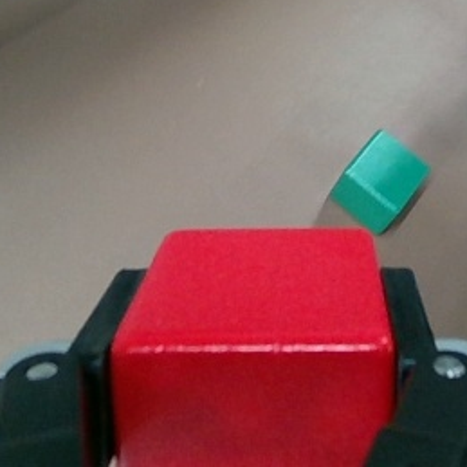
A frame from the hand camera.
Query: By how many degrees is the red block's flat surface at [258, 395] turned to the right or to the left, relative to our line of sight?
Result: to the left by 2°
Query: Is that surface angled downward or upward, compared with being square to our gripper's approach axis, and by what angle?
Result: downward by 5°
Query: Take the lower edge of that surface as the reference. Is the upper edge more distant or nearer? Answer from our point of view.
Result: nearer
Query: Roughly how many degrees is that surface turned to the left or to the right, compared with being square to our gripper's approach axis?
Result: to the right by 2°
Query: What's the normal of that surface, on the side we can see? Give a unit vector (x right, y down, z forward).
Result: [-0.07, 0.43, -0.90]
